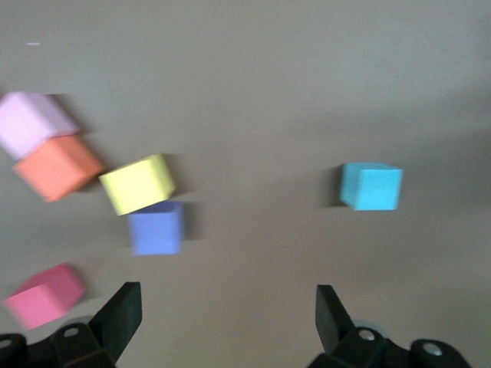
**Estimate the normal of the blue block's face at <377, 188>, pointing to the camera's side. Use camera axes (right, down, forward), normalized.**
x=0.02, y=0.25, z=-0.97

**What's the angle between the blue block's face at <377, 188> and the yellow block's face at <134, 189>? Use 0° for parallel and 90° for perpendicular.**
3 degrees

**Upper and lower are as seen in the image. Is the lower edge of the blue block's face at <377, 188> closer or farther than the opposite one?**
farther

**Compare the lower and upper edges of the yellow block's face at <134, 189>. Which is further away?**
lower

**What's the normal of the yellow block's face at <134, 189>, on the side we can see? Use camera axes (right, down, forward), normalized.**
x=0.07, y=0.23, z=-0.97

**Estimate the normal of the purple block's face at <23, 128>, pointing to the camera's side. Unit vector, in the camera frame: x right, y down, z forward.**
x=0.06, y=0.24, z=-0.97

